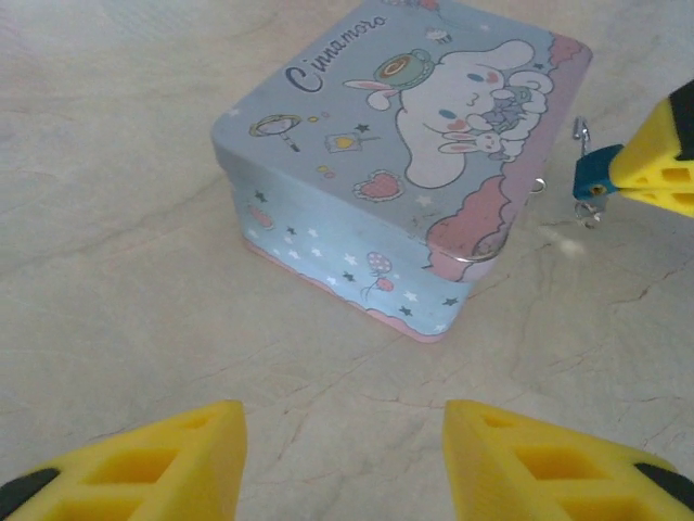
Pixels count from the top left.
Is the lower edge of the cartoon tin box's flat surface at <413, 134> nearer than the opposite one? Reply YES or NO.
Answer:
YES
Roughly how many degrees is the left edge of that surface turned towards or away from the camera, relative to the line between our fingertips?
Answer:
towards by 2°
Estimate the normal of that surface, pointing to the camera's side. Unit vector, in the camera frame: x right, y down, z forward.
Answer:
(0.04, -0.55, -0.83)
